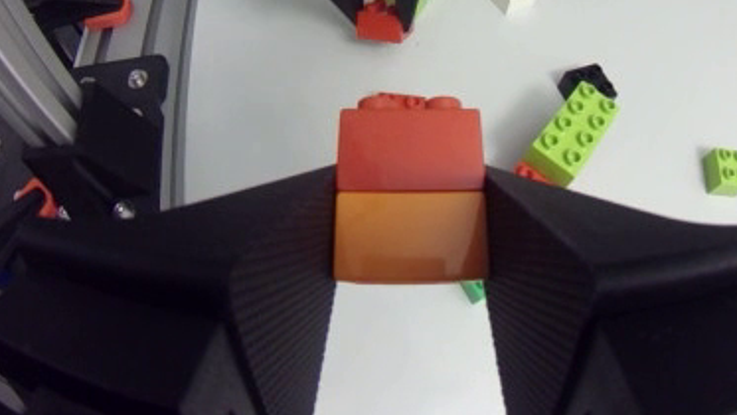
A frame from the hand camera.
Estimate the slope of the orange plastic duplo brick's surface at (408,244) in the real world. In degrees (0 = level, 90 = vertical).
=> 11 degrees
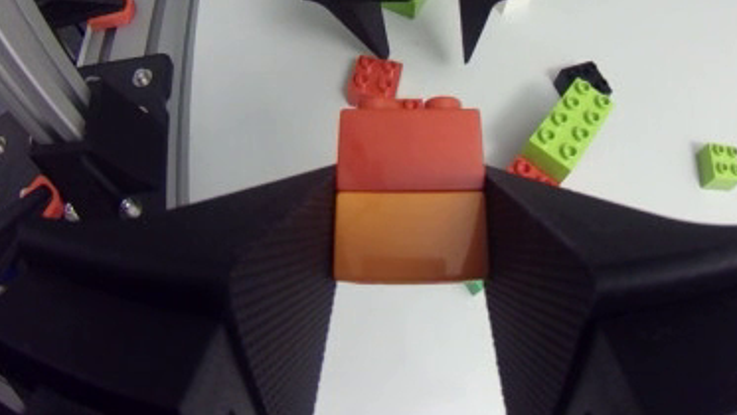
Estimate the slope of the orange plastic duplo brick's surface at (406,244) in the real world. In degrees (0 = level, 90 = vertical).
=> 36 degrees
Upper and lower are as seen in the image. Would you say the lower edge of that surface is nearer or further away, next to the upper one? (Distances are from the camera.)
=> further away
